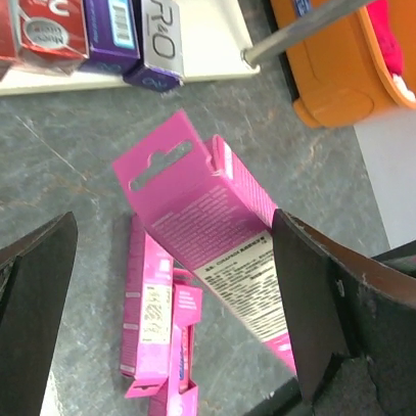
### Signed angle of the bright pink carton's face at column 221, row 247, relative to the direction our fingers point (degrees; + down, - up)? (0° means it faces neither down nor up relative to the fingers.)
-22

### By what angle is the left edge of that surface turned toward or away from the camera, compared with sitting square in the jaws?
1 deg toward the camera

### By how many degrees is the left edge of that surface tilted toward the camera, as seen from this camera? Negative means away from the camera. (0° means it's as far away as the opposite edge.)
8

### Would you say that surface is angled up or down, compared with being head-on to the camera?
down

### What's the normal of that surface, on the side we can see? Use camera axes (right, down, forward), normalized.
x=0.08, y=0.55, z=-0.83

